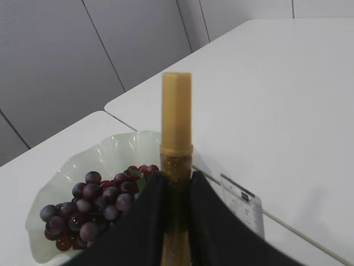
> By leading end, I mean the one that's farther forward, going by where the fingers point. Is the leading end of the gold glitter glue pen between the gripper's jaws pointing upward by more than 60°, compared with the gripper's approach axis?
Yes
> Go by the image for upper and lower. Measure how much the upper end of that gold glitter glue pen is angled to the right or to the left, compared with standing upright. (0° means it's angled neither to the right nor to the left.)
Right by 23°
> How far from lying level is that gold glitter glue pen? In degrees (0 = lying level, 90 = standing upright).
60°
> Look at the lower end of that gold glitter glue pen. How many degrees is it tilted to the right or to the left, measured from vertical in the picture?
Right by 1°
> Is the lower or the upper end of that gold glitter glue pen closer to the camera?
Upper
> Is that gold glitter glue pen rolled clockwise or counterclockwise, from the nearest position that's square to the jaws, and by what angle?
CCW by 1°
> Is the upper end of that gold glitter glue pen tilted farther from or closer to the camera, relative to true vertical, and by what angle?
Farther by 21°
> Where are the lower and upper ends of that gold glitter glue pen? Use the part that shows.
(x=179, y=265) and (x=174, y=73)
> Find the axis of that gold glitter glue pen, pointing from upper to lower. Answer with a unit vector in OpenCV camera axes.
(0.02, 0.99, 0.16)
